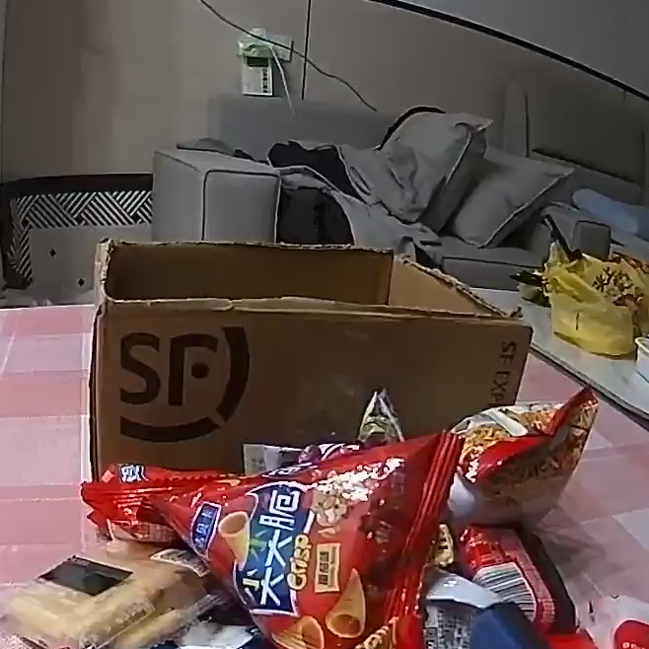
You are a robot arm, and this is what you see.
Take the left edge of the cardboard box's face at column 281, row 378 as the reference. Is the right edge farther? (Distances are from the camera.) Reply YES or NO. YES
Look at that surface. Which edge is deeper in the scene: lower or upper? The lower edge
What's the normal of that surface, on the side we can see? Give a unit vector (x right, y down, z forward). (0.32, 0.30, -0.90)
